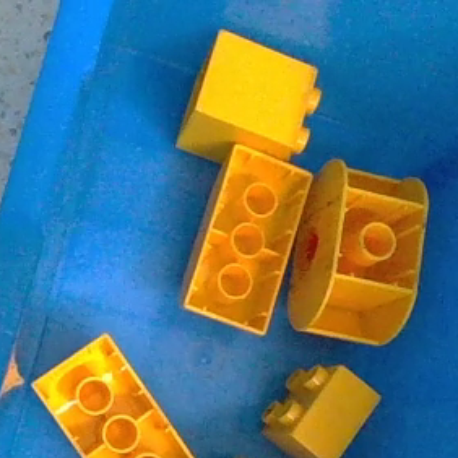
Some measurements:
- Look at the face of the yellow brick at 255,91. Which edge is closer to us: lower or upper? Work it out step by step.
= Normal (right, down, forward): x=0.27, y=-0.23, z=-0.93
Result: lower
